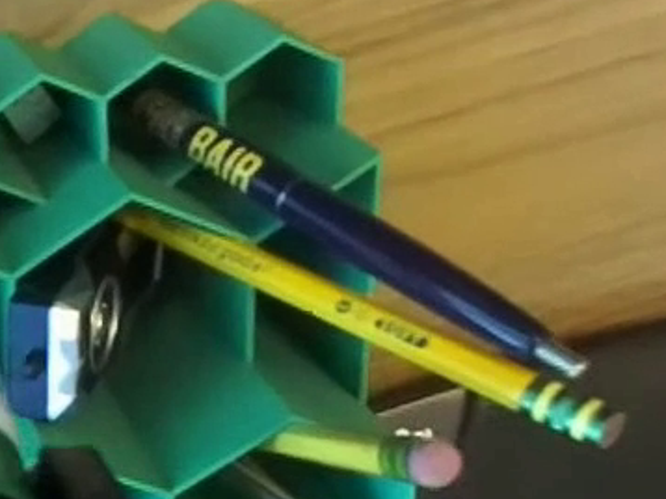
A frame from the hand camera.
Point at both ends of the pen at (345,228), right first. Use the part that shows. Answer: (582,372) and (130,97)
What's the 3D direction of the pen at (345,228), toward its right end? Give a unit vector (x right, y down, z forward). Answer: (0.72, 0.50, -0.47)
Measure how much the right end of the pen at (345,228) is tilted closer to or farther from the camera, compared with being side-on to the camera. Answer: 29 deg closer
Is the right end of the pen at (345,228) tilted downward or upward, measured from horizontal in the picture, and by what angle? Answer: 31 deg down
